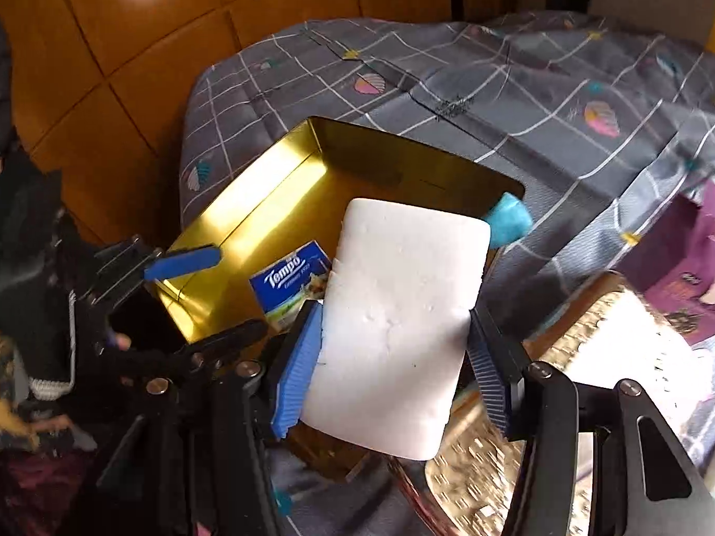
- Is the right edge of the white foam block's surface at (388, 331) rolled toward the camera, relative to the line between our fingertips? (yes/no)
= yes
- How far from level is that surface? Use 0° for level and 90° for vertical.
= 18°
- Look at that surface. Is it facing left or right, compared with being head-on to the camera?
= left
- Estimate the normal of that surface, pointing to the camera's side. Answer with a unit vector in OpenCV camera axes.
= x=-0.24, y=-0.18, z=-0.95
